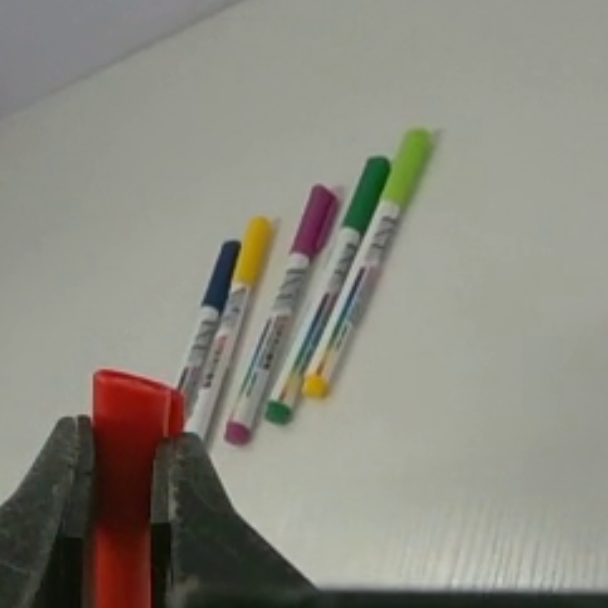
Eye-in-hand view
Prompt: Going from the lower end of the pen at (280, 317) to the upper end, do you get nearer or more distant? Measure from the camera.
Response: more distant

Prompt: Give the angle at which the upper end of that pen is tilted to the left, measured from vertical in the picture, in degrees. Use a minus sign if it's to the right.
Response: -20

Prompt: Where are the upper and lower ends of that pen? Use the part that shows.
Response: (328, 188) and (233, 444)

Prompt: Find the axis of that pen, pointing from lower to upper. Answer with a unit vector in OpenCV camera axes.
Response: (0.30, -0.84, 0.44)

